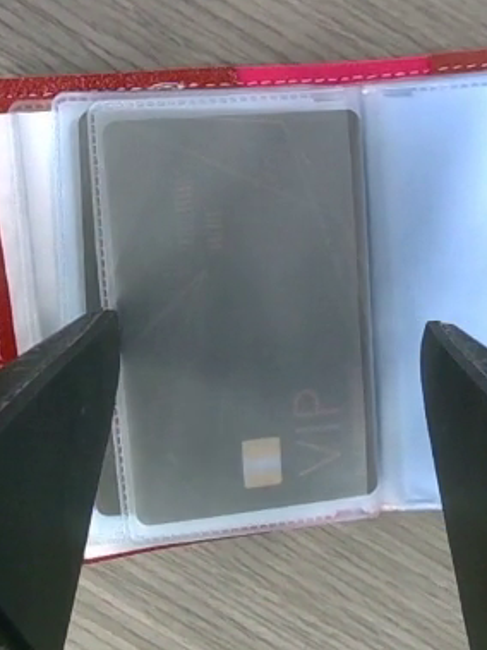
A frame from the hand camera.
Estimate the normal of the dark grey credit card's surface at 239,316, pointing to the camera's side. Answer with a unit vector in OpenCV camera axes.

[0.02, 0.21, -0.98]

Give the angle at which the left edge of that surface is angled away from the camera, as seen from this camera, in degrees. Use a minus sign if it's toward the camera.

-1

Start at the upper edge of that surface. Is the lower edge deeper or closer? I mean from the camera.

deeper

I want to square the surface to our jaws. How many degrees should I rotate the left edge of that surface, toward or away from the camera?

turn it 4° away from the camera

